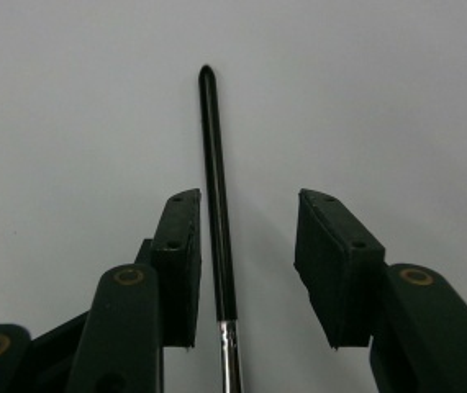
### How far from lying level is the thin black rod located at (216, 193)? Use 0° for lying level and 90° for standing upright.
0°

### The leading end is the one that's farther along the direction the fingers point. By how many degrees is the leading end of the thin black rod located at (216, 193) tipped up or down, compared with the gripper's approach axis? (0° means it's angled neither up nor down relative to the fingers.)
59° up

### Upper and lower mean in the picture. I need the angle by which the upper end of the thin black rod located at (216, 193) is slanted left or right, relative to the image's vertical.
5° left

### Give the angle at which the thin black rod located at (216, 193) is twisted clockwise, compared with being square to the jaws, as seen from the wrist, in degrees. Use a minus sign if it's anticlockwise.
-6

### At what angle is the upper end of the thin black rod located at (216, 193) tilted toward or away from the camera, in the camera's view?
16° away

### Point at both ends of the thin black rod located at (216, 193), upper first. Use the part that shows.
(206, 66) and (227, 320)

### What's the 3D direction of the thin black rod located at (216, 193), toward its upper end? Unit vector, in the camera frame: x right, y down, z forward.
[-0.09, -0.97, 0.24]

